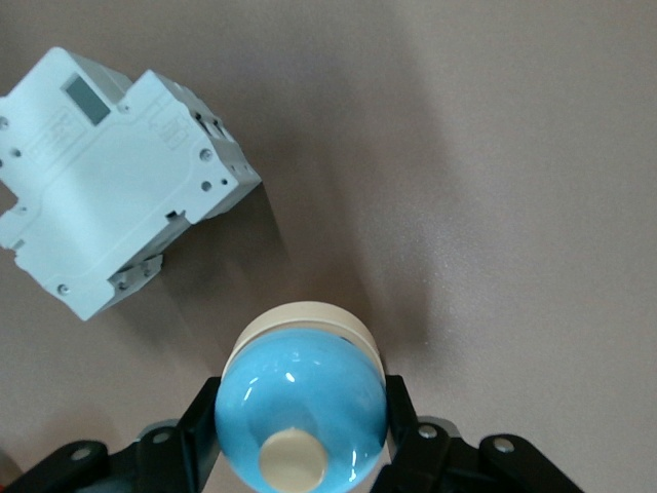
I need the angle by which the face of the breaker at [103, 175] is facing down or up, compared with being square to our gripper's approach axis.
down by 4 deg

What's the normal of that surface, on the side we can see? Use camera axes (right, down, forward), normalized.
[-0.04, 0.19, -0.98]

